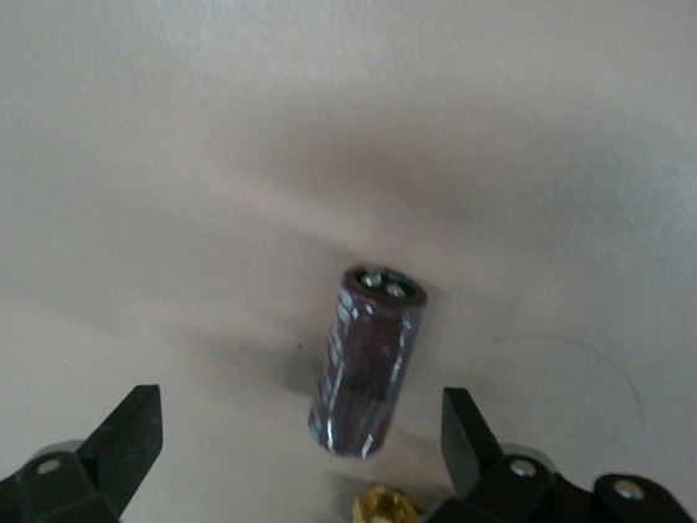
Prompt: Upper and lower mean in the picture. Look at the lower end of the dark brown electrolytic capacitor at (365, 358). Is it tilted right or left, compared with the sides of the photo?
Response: left

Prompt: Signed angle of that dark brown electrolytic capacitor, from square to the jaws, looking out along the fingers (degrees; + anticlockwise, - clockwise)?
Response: -13

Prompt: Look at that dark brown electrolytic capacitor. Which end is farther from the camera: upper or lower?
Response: the lower end

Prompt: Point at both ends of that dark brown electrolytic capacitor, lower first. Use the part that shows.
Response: (340, 455) and (387, 269)

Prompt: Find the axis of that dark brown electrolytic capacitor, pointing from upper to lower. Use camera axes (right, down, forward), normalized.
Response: [-0.21, 0.92, 0.33]

